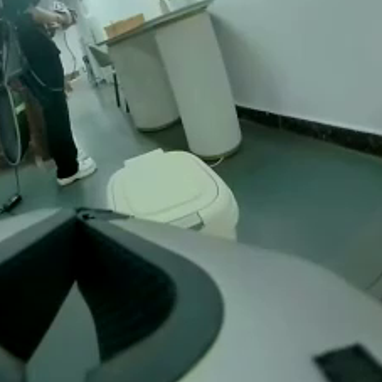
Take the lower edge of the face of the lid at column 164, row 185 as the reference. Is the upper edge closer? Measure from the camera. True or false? false
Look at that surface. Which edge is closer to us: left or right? the right edge
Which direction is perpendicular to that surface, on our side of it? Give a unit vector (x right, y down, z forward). x=-0.21, y=-0.79, z=-0.57
